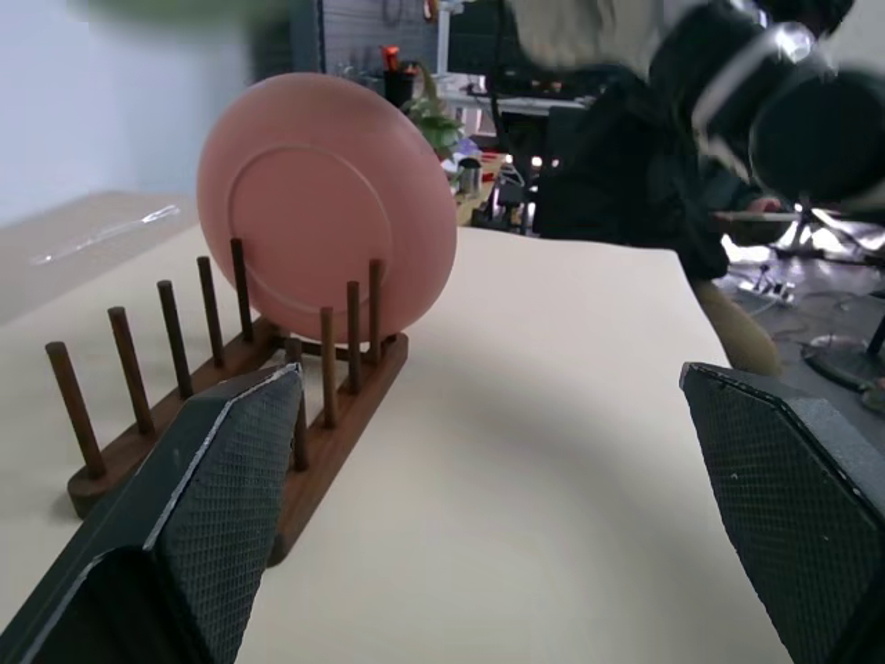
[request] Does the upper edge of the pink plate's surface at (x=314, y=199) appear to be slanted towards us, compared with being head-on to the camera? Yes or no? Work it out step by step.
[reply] Normal (right, down, forward): (-0.21, 0.45, -0.87)
Result: Yes
